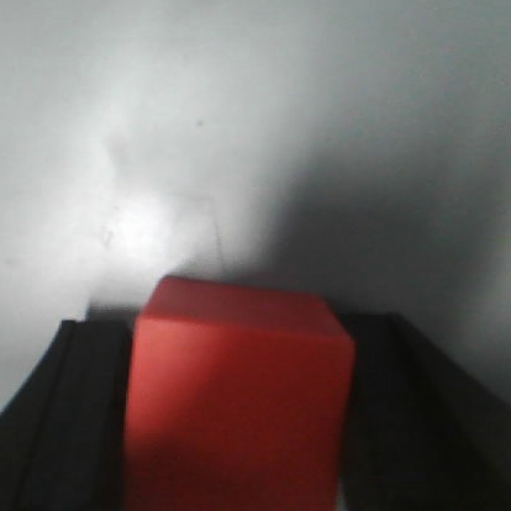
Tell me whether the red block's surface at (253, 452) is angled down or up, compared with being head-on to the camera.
down

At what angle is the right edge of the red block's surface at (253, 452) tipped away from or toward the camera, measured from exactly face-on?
away by 5 deg

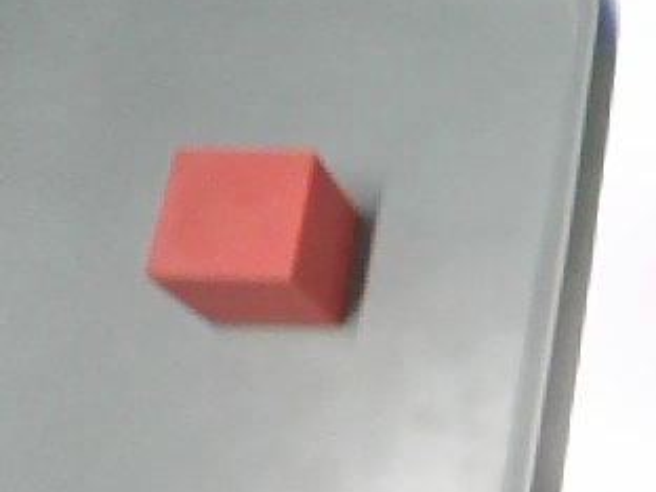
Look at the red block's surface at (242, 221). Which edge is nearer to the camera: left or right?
right

